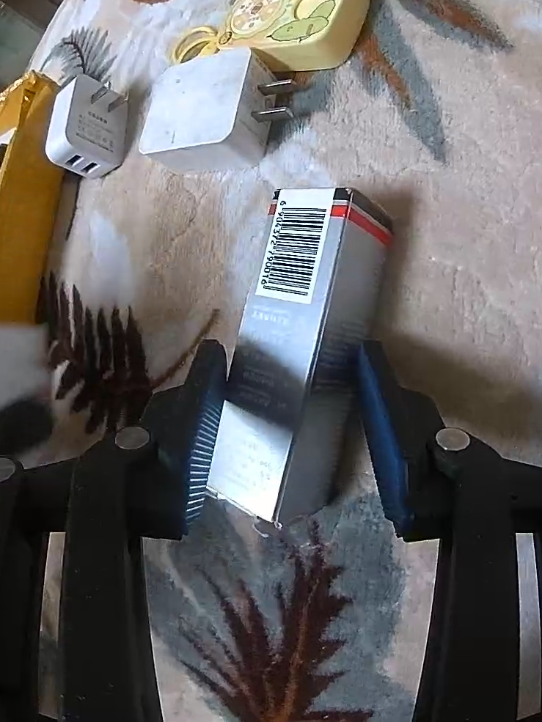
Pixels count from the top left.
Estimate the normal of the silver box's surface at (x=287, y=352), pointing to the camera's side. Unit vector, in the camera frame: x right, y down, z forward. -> (-0.56, -0.06, -0.82)
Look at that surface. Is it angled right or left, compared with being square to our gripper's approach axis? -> left
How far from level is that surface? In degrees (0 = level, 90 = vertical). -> 2°
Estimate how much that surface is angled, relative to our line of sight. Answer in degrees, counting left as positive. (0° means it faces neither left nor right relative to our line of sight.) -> 32
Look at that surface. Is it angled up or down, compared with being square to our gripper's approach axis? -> up
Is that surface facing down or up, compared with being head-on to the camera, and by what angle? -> 5° up
